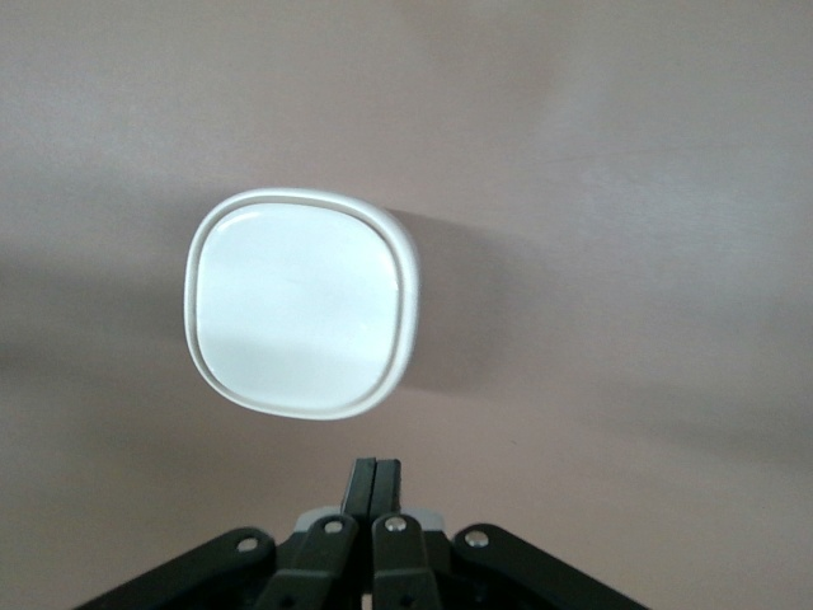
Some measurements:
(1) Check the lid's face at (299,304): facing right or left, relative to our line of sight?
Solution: Left.
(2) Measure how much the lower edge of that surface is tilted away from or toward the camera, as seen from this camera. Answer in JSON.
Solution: {"direction": "away", "degrees": 12}
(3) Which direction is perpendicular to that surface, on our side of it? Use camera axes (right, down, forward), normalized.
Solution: [-0.09, 0.19, -0.98]
